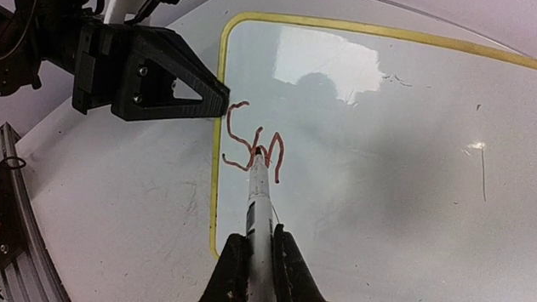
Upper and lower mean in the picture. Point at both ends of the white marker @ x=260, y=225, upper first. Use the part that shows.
x=257, y=148 and x=262, y=301
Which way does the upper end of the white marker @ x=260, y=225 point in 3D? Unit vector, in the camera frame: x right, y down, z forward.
x=-0.05, y=-0.46, z=0.89
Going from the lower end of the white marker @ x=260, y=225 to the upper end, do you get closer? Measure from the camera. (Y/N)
N
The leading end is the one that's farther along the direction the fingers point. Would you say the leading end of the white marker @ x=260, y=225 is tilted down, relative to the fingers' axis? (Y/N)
Y
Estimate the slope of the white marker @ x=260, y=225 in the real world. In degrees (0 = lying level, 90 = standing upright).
27 deg.
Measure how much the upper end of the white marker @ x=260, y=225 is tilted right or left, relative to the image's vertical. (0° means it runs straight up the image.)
Left by 2 deg.
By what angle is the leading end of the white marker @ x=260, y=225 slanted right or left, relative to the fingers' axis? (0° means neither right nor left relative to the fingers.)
Left by 1 deg.
